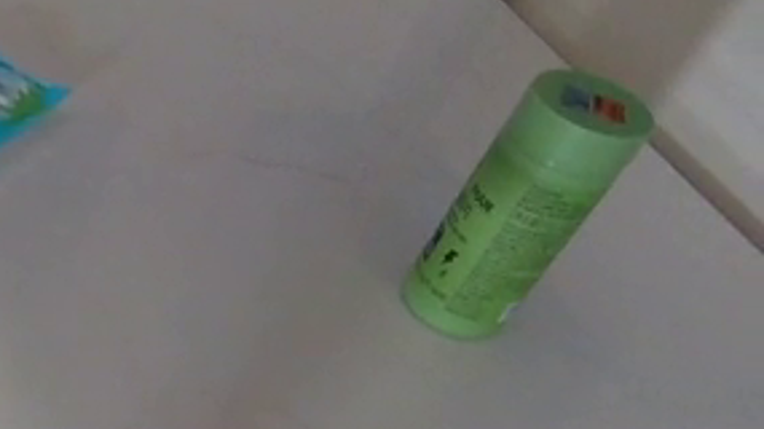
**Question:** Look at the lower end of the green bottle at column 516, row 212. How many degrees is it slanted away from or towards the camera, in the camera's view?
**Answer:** 26 deg away

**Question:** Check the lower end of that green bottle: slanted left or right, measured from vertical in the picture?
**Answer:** Left

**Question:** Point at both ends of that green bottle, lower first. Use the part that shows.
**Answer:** column 433, row 327 and column 610, row 83

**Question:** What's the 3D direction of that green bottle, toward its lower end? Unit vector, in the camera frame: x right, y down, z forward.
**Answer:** x=-0.42, y=0.77, z=0.48

